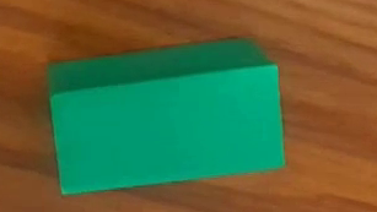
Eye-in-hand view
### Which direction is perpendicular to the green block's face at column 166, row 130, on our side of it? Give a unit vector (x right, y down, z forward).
[0.07, 0.28, -0.96]

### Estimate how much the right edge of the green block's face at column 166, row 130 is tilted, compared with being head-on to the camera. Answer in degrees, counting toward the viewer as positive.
-3

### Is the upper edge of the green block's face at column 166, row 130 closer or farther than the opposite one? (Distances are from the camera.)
Closer

